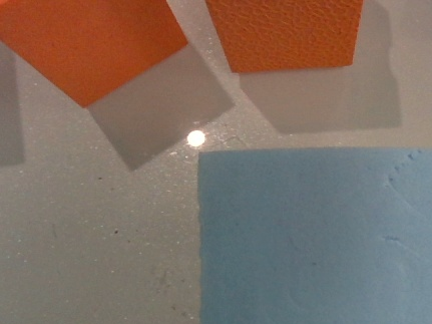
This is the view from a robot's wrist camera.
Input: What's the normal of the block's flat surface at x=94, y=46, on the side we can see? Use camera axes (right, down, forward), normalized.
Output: (0.52, 0.77, -0.37)
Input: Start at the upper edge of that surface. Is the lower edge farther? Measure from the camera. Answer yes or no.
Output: Yes.
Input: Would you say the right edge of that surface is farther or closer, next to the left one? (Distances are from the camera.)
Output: Farther.
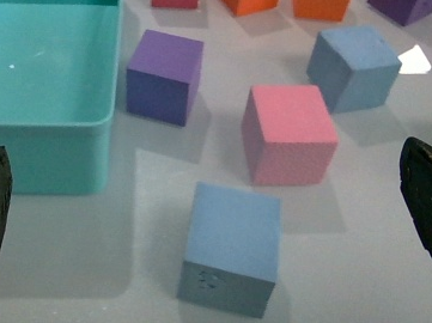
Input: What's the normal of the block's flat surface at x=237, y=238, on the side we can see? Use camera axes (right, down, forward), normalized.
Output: (0.12, -0.57, -0.81)
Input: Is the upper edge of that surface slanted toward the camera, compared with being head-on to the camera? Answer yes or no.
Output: No.
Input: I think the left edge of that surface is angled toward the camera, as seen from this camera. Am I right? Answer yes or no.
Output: Yes.
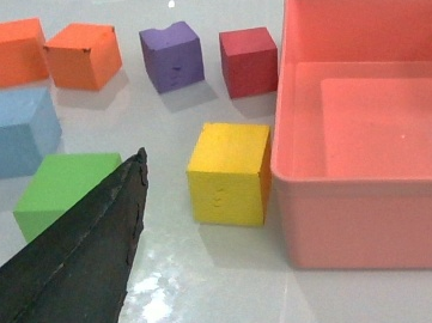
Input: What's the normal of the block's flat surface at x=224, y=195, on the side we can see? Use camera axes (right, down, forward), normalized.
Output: (-0.19, 0.69, -0.70)
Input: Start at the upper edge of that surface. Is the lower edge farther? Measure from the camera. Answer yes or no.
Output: Yes.
